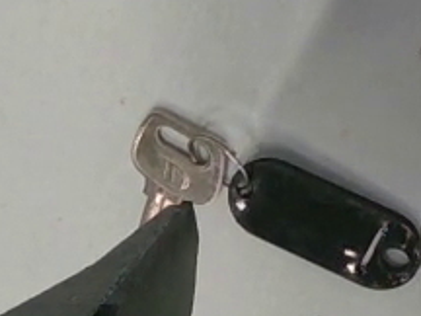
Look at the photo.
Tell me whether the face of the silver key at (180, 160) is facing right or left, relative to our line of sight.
Left.
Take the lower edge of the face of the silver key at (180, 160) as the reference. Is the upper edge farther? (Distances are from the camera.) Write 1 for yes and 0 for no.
0
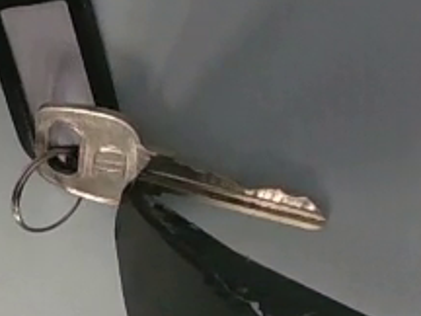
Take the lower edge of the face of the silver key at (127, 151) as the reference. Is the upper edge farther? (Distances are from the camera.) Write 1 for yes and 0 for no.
0
